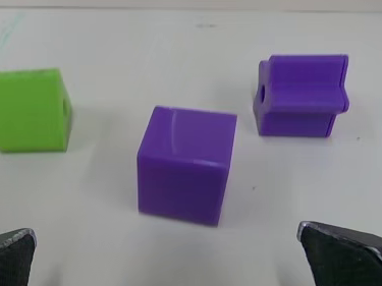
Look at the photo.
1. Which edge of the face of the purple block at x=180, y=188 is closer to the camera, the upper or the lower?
upper
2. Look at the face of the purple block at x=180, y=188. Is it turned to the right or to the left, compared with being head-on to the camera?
left
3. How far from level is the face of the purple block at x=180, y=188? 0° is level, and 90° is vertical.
89°
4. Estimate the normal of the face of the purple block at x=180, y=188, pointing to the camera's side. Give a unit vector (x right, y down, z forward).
x=-0.12, y=0.60, z=-0.79
